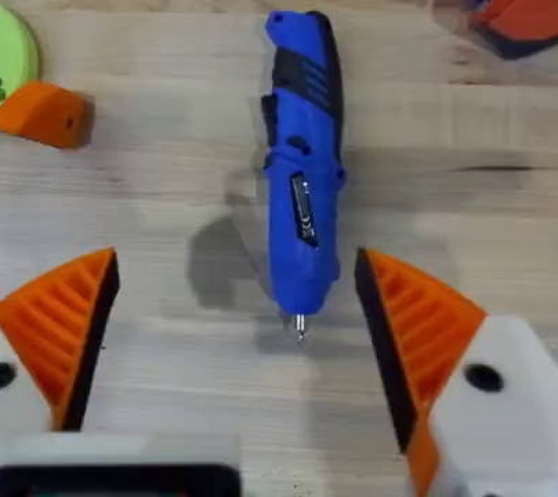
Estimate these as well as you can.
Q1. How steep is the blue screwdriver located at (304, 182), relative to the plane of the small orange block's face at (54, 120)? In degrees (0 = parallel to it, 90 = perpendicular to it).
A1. 14 degrees

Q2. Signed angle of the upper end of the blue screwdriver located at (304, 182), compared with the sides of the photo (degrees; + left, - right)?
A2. -1

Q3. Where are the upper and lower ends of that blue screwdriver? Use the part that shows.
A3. (307, 9) and (302, 341)

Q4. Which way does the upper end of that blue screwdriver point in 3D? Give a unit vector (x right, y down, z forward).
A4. [0.01, -1.00, -0.06]

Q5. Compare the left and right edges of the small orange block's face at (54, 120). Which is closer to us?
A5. left

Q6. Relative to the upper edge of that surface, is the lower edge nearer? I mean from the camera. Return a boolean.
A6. false

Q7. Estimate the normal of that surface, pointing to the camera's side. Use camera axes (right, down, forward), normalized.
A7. [0.97, 0.25, 0.00]

